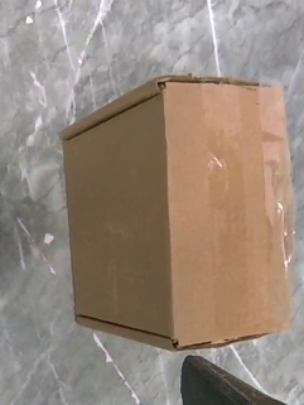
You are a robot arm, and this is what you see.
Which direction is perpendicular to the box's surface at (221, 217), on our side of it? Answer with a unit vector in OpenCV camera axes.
[0.48, -0.09, -0.87]
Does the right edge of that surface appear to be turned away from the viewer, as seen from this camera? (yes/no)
yes
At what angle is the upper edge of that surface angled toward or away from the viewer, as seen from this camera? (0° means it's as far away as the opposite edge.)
away by 4°
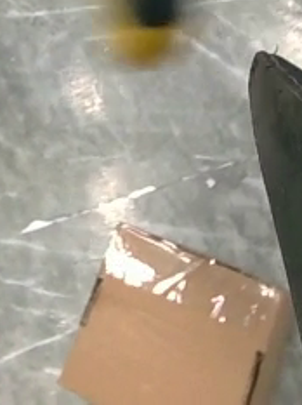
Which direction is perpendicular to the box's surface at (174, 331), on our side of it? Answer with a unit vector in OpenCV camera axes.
[-0.29, -0.20, -0.93]
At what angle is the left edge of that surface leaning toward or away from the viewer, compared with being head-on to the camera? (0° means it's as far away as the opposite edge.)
away by 15°
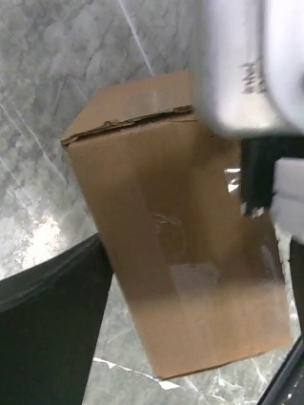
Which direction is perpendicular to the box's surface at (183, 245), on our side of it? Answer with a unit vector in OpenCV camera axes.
[-0.02, 0.40, -0.92]
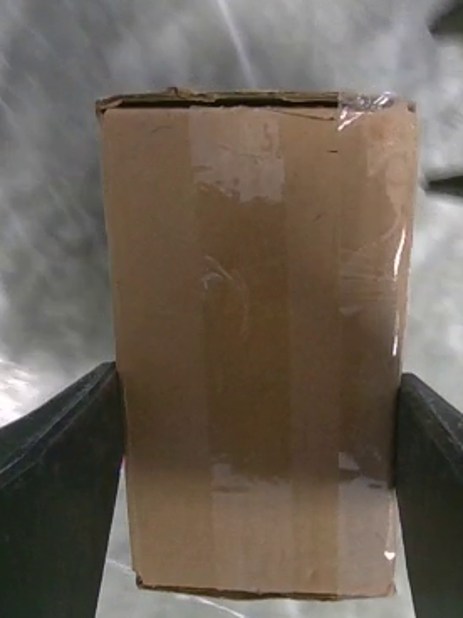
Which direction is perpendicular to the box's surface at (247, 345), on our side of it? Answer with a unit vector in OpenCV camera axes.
[-0.11, 0.28, -0.95]
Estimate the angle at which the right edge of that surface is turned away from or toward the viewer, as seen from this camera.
toward by 5°
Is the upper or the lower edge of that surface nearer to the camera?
upper
